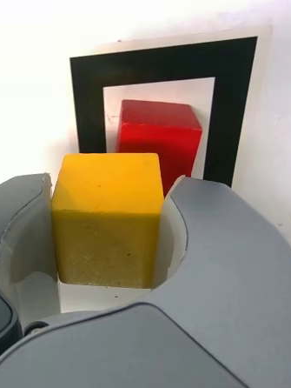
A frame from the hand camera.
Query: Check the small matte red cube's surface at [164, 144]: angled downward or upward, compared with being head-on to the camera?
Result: down
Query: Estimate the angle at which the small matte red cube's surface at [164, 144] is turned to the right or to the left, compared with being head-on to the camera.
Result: 5° right
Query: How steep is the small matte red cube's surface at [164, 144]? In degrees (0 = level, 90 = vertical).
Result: 2°
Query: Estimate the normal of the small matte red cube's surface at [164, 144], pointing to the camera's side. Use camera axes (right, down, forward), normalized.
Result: (0.02, 0.52, -0.85)
